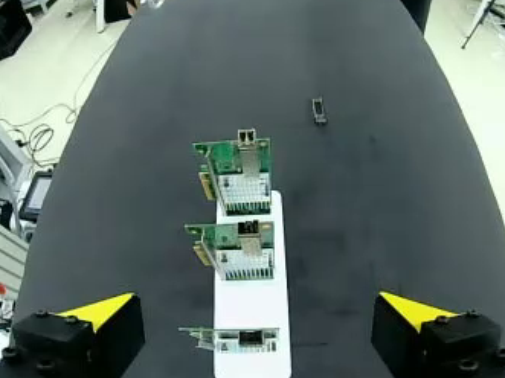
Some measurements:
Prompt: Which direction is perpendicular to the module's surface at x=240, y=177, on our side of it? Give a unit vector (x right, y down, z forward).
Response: x=-0.03, y=0.87, z=-0.50

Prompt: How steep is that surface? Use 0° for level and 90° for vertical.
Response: 89°

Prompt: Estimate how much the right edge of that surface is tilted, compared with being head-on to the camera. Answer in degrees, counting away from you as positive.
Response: -5

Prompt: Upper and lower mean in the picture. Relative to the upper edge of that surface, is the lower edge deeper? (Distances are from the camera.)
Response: yes

